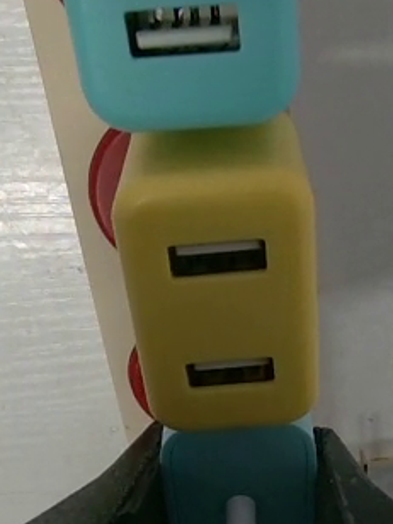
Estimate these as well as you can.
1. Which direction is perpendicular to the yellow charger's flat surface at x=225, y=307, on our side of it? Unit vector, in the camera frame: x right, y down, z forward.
x=-0.04, y=0.51, z=-0.86
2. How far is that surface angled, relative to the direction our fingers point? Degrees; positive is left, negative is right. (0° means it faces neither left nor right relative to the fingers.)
-4
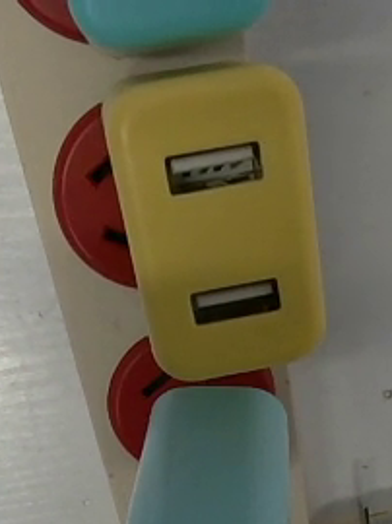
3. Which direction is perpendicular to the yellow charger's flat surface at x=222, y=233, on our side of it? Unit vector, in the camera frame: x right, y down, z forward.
x=0.07, y=0.27, z=-0.96
